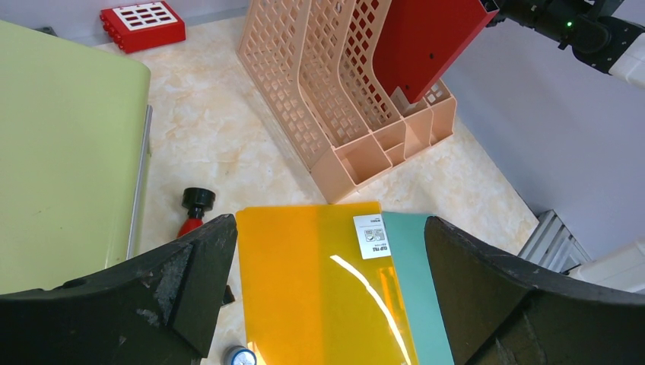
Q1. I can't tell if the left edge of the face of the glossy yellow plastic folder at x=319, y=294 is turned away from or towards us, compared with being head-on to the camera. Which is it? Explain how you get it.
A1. Normal (right, down, forward): (0.36, -0.38, -0.85)
Result: towards us

